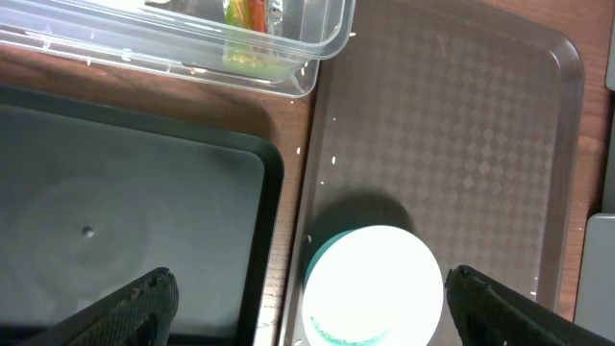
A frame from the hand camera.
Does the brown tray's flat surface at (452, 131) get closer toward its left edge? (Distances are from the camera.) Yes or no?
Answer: yes
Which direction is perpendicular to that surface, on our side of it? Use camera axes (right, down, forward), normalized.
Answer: x=0.24, y=0.00, z=-0.97
